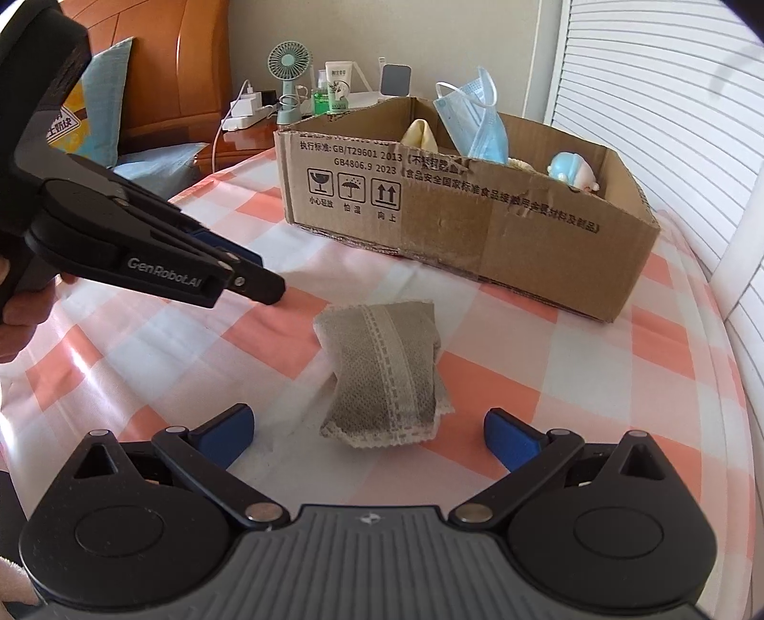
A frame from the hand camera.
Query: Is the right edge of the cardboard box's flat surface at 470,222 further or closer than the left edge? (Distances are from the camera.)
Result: Closer.
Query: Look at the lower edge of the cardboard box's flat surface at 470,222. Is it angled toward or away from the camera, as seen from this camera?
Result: Away from the camera.
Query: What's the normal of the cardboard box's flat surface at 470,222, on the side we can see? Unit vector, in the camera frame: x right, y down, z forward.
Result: (-0.43, 0.61, -0.67)
